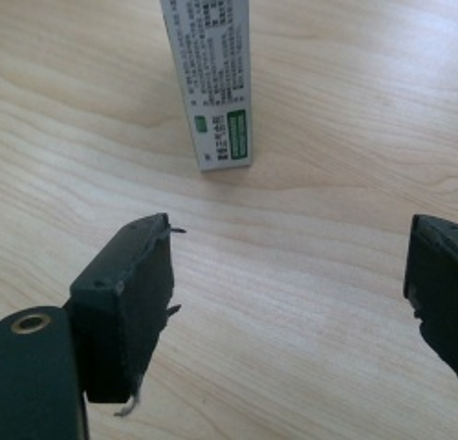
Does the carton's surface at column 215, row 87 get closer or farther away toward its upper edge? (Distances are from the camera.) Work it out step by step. Normal (right, down, forward): (0.09, 0.88, -0.46)
Result: closer
